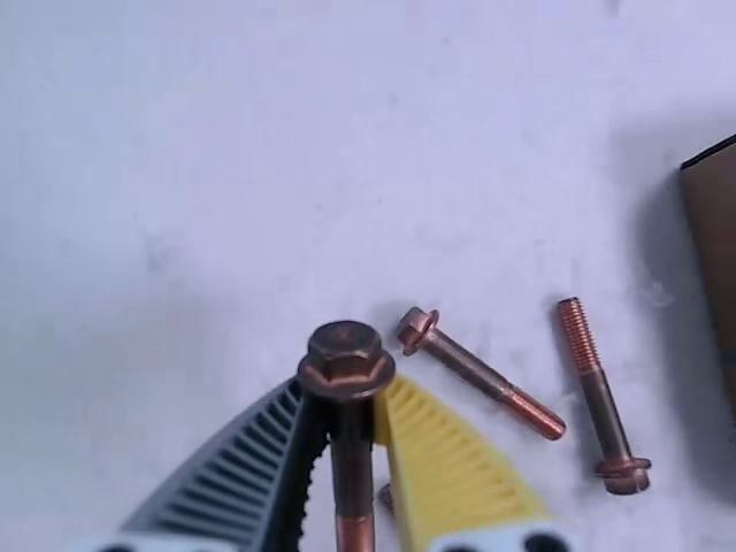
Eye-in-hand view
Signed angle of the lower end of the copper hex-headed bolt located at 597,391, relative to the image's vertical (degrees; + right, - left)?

18

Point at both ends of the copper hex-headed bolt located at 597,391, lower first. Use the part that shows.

630,494 and 567,299

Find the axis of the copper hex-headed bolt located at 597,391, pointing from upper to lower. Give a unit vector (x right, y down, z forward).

x=0.24, y=0.95, z=-0.20

